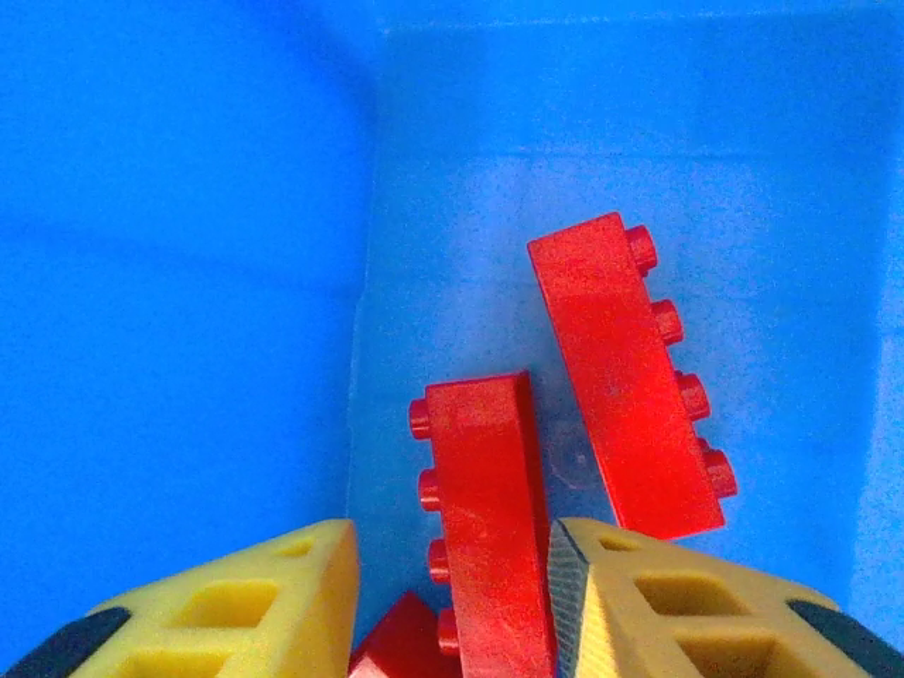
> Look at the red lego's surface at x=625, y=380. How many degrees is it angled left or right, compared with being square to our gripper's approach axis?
15° left
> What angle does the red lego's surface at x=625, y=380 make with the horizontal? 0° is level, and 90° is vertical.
2°
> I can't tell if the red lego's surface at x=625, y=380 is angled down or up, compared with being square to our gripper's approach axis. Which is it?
up
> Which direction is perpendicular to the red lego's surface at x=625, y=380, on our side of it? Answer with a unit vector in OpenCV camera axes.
x=-0.23, y=-0.03, z=-0.97
